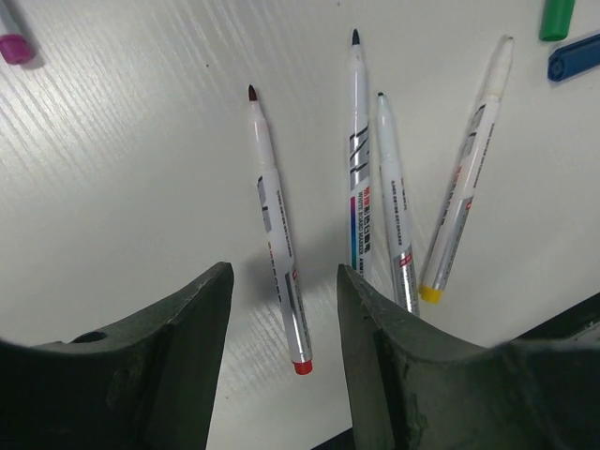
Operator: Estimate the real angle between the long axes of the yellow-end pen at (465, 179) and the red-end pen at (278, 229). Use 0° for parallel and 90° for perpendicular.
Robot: 24°
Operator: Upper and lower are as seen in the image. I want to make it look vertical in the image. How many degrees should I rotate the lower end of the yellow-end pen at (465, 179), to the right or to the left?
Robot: Turn it 18° to the right
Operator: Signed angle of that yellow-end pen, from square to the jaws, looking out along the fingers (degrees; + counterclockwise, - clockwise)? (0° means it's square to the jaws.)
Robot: -20
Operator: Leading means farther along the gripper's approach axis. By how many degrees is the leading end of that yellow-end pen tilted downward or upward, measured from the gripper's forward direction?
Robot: 48° upward
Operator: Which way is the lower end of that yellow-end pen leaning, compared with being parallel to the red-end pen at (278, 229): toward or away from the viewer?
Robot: Toward the viewer
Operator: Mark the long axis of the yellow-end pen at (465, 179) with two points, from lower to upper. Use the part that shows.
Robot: (426, 301) and (510, 37)
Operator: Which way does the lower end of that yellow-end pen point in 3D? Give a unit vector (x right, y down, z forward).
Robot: (-0.26, 0.96, 0.13)
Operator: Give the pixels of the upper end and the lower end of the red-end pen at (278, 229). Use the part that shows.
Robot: (252, 84) and (304, 375)
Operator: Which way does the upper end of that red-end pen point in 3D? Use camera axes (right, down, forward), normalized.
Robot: (-0.16, -0.97, -0.19)
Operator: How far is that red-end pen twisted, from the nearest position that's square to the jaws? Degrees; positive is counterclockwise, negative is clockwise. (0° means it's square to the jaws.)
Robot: 11
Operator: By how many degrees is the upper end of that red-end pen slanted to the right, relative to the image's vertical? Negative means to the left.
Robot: -10
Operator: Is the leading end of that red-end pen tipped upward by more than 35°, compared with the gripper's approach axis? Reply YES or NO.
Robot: YES
